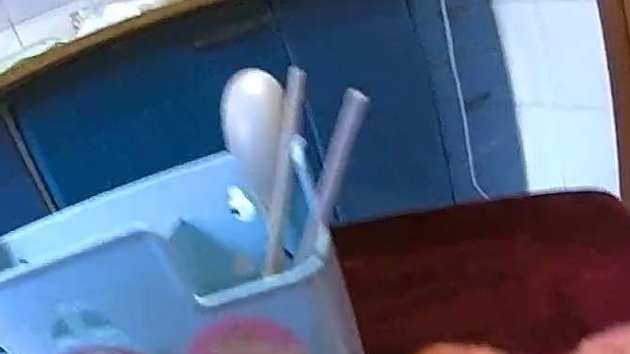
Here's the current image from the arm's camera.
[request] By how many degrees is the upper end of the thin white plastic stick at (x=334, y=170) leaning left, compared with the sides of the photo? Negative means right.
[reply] -17
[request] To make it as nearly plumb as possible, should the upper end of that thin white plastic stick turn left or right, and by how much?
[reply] Turn it left by 29 degrees
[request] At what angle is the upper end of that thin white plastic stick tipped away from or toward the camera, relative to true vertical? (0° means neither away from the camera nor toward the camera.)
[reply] Toward by 17 degrees
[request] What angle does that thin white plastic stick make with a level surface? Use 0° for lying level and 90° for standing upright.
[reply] 58 degrees
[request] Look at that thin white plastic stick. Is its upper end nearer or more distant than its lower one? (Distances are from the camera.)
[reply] Nearer
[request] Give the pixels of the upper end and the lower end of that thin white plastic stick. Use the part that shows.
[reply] (x=359, y=90) and (x=310, y=250)
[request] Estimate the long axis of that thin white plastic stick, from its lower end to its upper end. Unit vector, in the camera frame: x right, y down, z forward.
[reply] [0.24, -0.84, -0.49]
